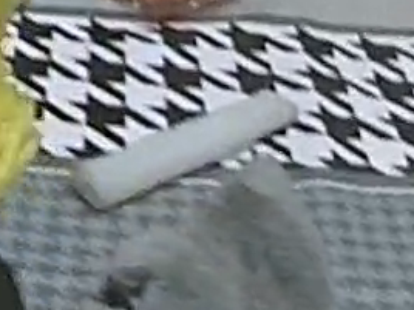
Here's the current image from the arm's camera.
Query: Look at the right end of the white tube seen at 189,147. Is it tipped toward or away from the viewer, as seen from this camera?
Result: Away.
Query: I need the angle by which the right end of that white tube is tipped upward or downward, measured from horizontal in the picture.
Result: 22° up.
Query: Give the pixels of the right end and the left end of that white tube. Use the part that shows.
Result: 299,101 and 77,190
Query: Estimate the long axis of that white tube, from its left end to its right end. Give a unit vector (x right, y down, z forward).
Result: [0.75, -0.29, 0.60]
